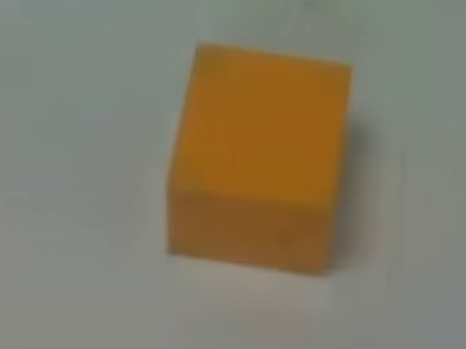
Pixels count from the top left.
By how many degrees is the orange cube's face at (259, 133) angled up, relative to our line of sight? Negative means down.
26
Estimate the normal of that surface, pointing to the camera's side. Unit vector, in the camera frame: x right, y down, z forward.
x=0.00, y=-0.41, z=-0.91
